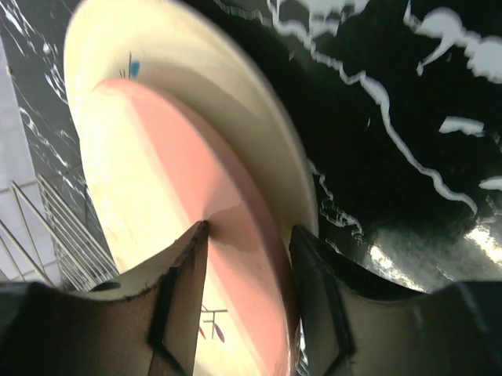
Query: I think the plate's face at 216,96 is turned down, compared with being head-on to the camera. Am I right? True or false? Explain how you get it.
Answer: Normal (right, down, forward): x=-0.59, y=0.45, z=-0.66
Result: True
